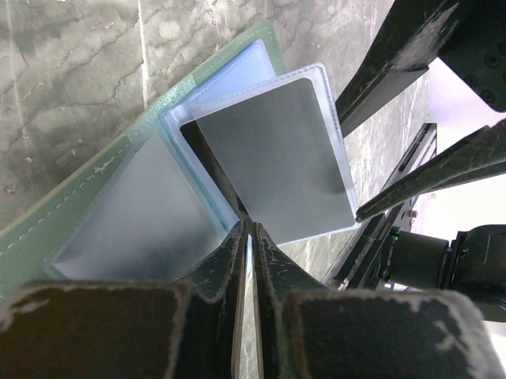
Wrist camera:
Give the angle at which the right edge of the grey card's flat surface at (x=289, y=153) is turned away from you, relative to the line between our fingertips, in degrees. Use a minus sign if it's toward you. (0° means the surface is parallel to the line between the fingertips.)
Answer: -1
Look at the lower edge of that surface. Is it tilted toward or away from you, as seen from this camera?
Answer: away from me
